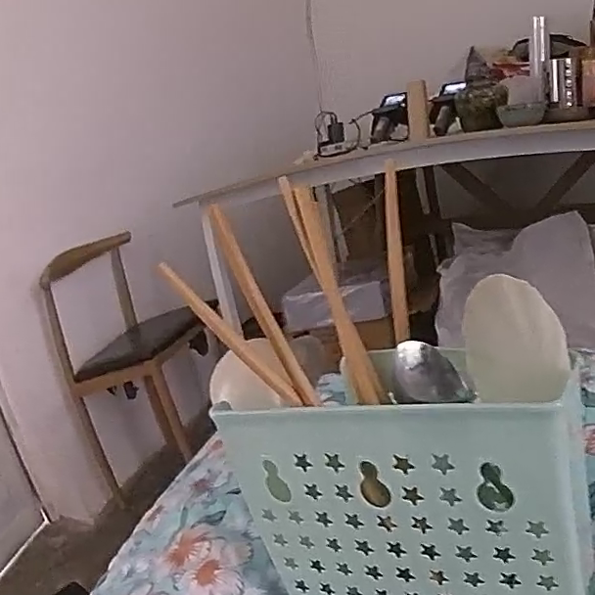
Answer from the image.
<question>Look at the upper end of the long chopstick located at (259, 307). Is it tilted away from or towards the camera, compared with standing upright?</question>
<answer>away</answer>
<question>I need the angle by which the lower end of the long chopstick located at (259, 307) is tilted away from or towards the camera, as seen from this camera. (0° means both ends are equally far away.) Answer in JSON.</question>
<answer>{"direction": "towards", "degrees": 5}</answer>
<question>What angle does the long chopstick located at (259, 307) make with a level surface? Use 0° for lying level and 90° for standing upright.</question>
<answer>68 degrees</answer>
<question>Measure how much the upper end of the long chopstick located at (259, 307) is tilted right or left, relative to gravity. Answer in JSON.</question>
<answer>{"direction": "left", "degrees": 15}</answer>
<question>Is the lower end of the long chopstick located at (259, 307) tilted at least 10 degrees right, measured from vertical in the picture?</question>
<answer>yes</answer>
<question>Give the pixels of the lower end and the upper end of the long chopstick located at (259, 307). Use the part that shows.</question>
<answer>(315, 407) and (211, 206)</answer>
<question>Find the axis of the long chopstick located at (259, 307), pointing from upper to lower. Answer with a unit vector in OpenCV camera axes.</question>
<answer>[0.51, 0.86, -0.06]</answer>
